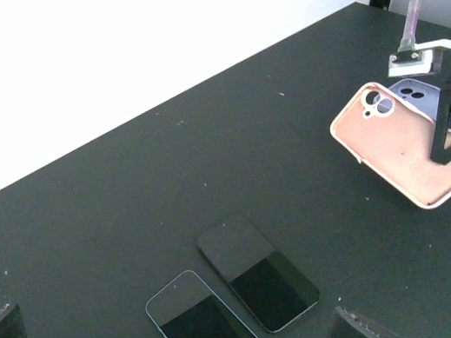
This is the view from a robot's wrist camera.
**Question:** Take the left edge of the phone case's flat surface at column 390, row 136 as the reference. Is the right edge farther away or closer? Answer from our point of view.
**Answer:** Closer

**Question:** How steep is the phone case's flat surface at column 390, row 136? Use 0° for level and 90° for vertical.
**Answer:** 53 degrees

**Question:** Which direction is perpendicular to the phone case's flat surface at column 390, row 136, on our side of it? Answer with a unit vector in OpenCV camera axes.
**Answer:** x=-0.57, y=0.06, z=-0.82

